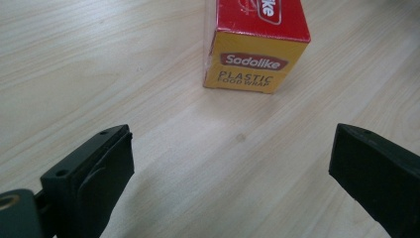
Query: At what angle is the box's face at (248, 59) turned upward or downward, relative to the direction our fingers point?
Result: 44° down
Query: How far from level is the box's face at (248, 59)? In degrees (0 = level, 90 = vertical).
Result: 88°
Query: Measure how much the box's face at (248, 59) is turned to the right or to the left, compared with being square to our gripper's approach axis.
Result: 1° left
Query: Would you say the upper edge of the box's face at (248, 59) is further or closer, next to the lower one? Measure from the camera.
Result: closer
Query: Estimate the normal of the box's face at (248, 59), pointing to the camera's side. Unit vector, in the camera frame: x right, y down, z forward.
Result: (-0.01, 0.88, -0.47)
